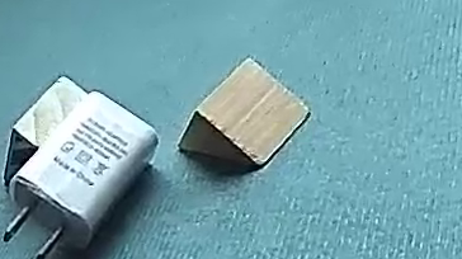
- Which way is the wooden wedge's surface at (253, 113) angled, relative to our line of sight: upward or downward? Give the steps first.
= Normal (right, down, forward): x=0.28, y=-0.42, z=-0.86
Result: Upward.
